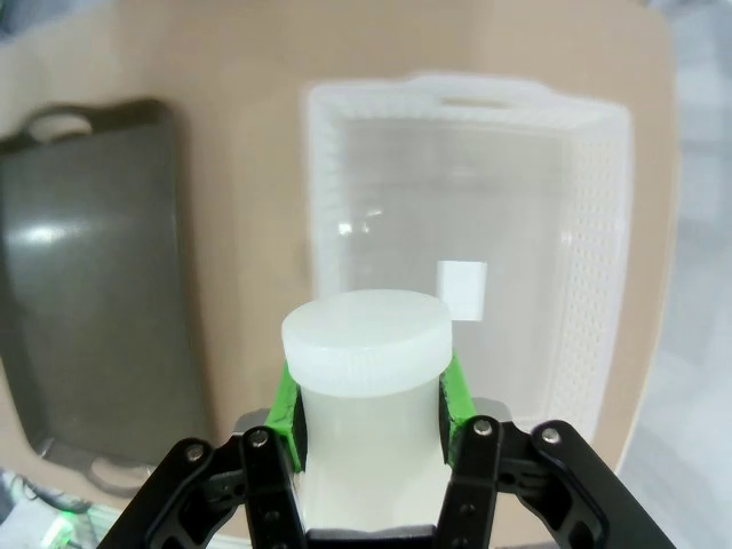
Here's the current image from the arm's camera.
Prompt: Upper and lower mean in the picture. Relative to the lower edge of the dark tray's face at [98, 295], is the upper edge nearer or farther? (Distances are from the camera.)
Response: nearer

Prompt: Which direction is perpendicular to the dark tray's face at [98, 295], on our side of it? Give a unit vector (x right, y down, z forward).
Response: [-0.01, 0.24, -0.97]

